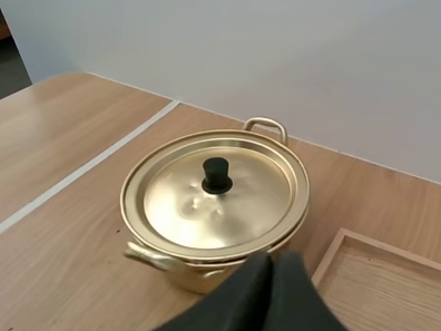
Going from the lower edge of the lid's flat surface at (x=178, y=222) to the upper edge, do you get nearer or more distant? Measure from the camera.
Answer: more distant
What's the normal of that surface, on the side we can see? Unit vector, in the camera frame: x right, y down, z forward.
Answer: [-0.06, -0.77, -0.64]
